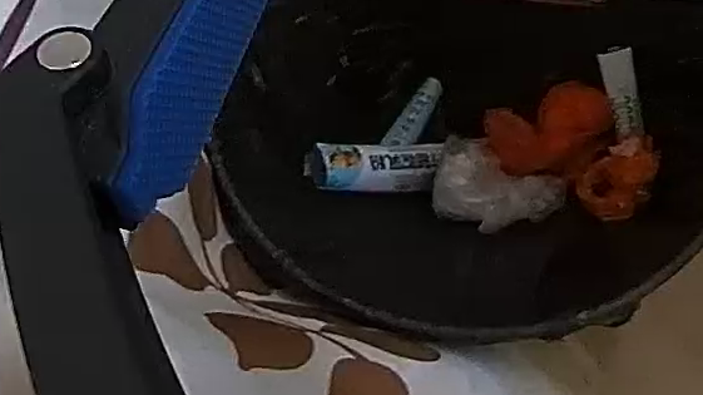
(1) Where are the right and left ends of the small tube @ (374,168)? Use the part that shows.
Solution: (443,169) and (305,166)
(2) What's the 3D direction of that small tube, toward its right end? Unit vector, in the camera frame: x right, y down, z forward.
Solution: x=0.88, y=-0.01, z=0.47
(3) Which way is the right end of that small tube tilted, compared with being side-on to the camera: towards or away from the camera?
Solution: away from the camera
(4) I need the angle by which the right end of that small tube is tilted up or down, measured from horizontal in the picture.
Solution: down by 1 deg
